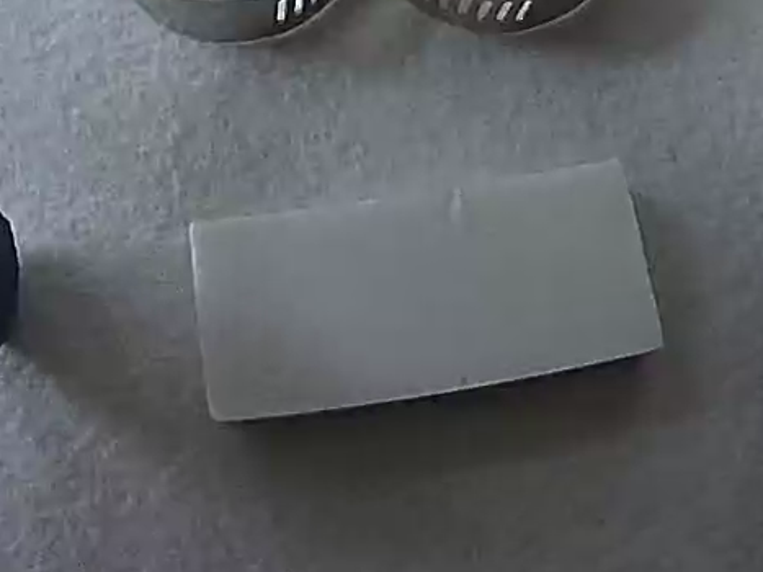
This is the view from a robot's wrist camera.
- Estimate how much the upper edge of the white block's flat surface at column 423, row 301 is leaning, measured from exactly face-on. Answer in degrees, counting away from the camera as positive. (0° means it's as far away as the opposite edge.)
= 8
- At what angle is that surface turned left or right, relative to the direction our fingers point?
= 0 degrees
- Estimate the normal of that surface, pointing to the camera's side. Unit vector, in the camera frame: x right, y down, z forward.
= x=-0.01, y=-0.16, z=-0.99
